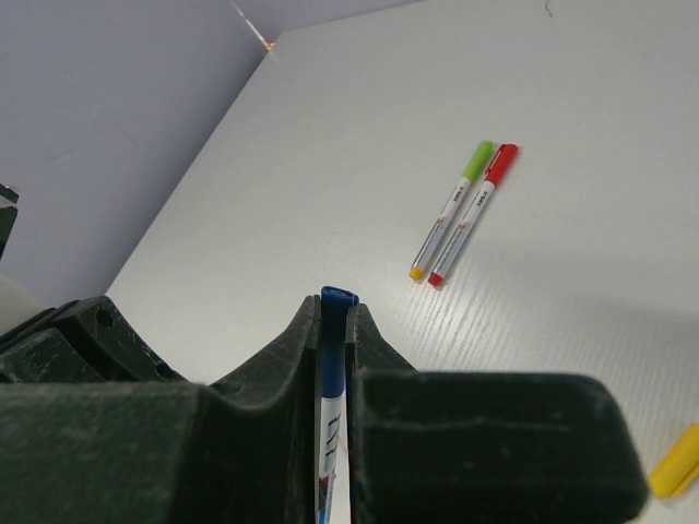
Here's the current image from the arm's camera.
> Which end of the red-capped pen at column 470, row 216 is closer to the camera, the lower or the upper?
Lower.
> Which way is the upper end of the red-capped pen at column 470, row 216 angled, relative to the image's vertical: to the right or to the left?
Right.
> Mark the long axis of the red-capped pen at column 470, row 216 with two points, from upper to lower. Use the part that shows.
column 512, row 143 and column 432, row 284
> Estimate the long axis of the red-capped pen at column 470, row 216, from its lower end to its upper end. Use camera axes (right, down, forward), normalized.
[0.52, -0.84, 0.16]
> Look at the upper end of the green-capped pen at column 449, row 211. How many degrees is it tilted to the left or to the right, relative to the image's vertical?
29 degrees right.
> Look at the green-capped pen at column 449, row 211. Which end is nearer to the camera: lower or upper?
Lower.
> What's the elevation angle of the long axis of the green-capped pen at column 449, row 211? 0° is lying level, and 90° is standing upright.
0 degrees.
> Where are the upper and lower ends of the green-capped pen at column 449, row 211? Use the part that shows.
column 489, row 141 and column 411, row 277
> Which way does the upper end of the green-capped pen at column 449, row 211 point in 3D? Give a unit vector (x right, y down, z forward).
[0.51, -0.84, 0.17]
